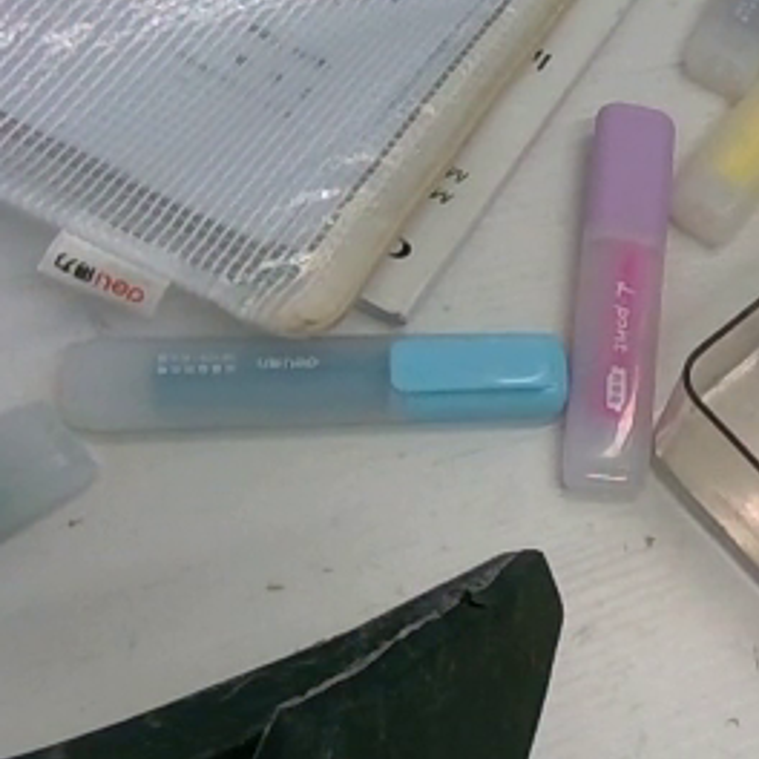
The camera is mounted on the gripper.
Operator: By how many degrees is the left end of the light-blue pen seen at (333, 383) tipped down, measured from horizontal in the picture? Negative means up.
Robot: 2
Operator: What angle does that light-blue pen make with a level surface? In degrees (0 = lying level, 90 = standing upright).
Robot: 7°.
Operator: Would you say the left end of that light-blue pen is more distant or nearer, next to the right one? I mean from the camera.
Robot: More distant.
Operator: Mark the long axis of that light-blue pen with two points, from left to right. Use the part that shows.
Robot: (55, 392) and (568, 375)
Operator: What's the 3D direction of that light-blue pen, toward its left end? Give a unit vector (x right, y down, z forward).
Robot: (-0.98, 0.05, 0.18)
